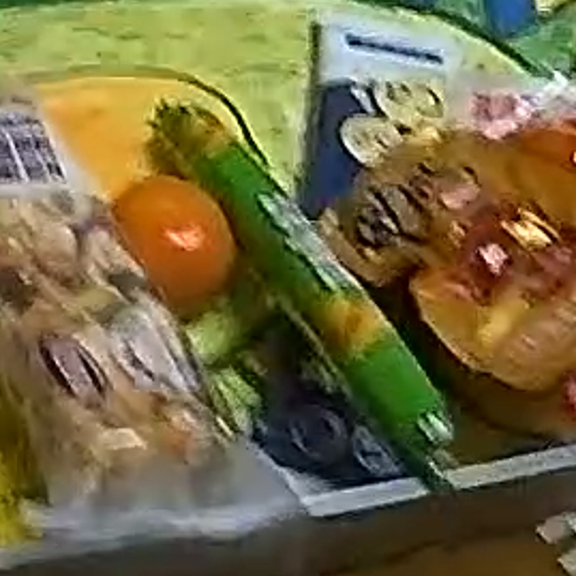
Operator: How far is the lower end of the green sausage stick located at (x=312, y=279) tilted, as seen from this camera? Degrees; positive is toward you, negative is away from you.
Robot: 45
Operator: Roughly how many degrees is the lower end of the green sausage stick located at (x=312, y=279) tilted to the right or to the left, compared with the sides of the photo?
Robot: 38 degrees to the right
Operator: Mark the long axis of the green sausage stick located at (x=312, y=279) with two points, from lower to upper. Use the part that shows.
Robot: (x=448, y=465) and (x=166, y=101)
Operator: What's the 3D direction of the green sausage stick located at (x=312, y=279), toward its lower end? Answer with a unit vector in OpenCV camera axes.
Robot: [0.45, 0.56, -0.69]
